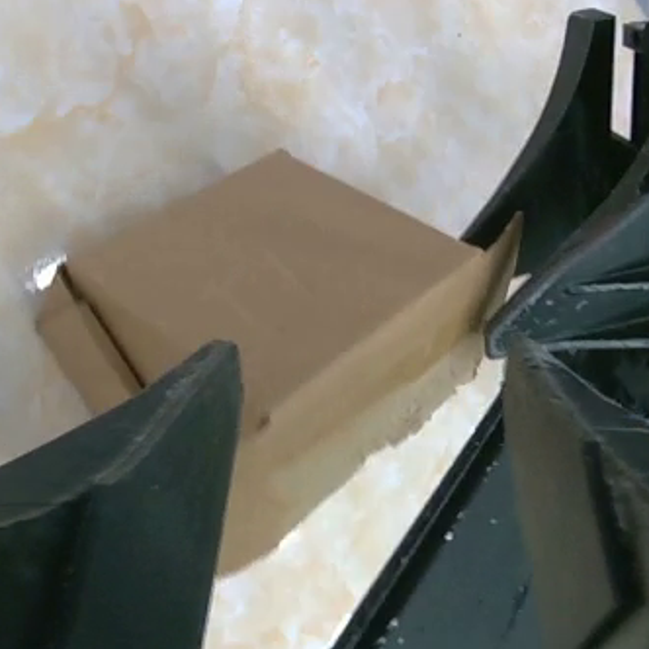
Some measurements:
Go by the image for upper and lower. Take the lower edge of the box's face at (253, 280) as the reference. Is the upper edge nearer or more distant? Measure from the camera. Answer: More distant
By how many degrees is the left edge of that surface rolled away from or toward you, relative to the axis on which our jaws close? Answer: 2 degrees away from me
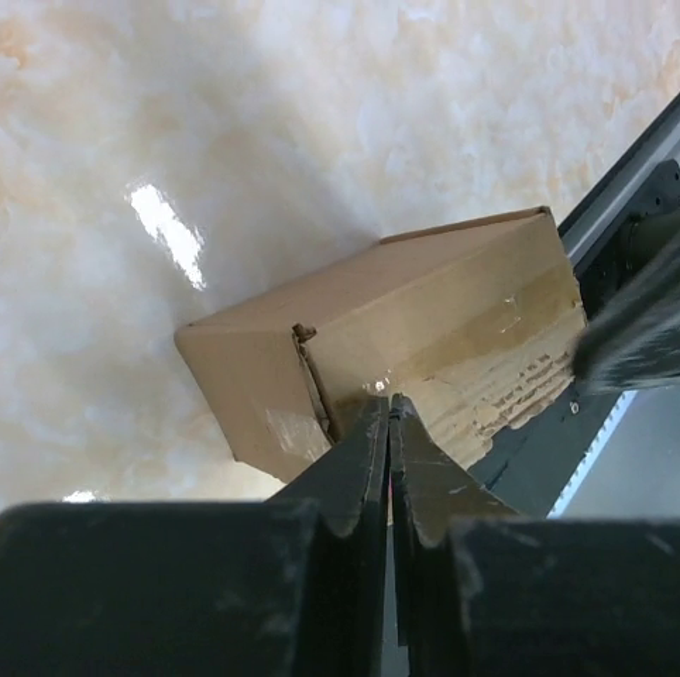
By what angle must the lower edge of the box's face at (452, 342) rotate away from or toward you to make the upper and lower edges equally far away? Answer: Turn it 1 degree away from me
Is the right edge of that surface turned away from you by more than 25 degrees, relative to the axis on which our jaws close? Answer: Yes
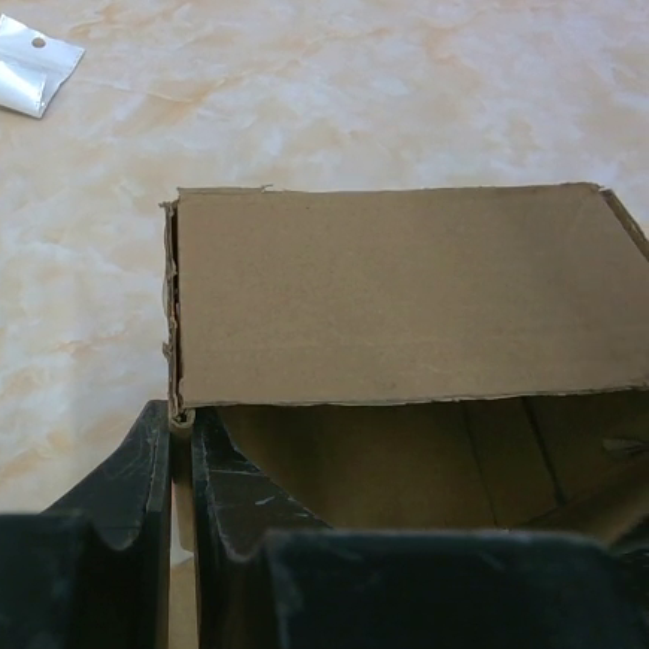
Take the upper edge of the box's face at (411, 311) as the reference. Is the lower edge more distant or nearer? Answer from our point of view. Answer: Nearer
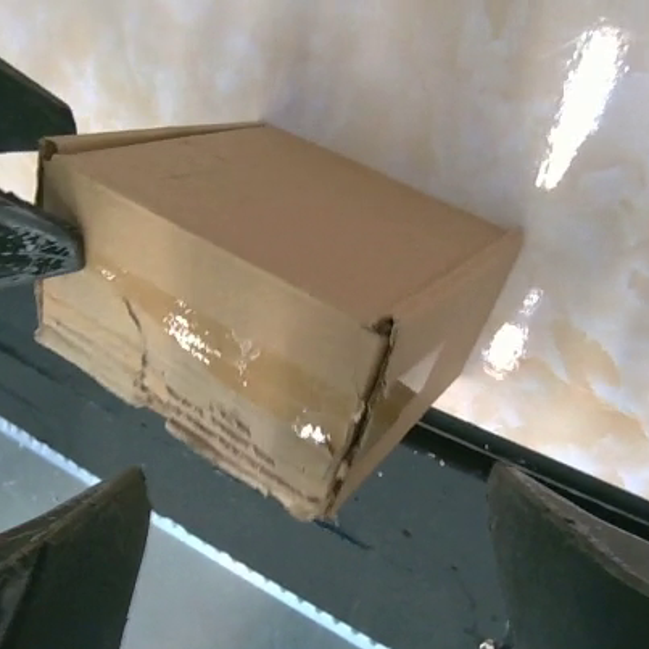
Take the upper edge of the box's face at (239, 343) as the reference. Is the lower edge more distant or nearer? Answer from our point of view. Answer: More distant
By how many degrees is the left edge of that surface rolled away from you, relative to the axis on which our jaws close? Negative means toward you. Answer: 31
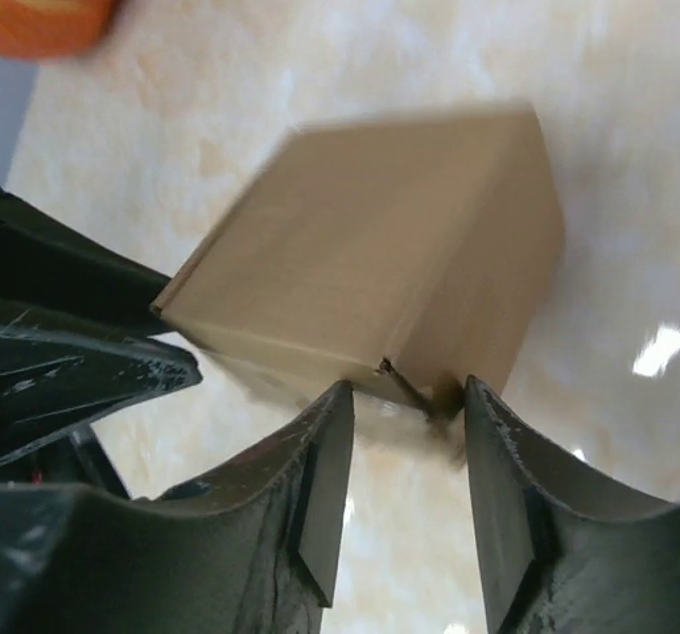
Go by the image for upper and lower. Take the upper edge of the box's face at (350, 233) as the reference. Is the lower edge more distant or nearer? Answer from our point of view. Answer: Nearer
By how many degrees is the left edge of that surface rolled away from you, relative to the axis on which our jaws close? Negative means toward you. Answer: 26
